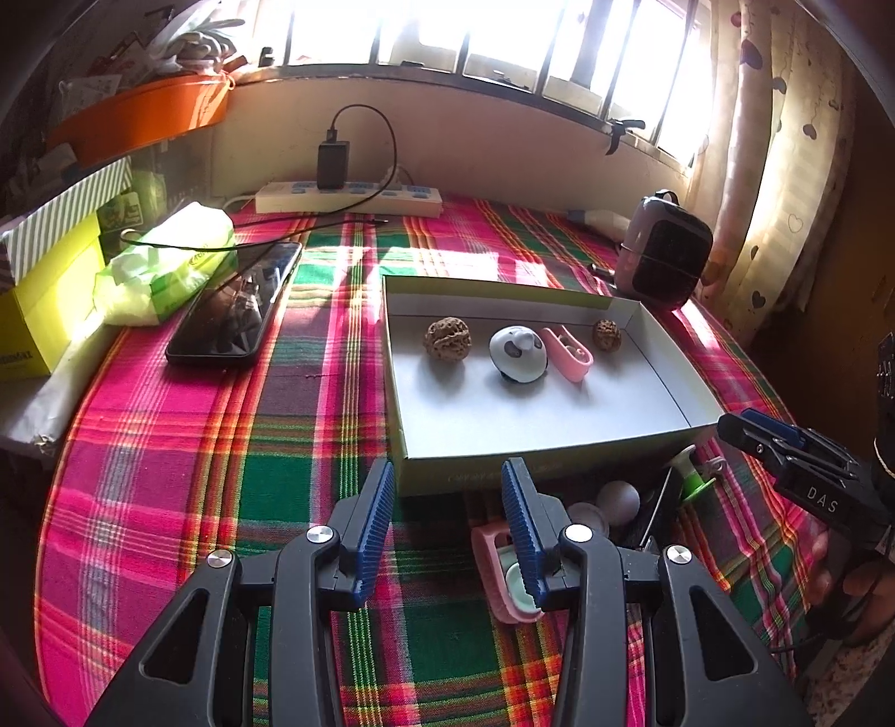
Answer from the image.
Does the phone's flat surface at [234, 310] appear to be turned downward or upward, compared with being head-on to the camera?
up
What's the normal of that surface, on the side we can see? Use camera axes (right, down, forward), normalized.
(0.18, -0.71, -0.68)
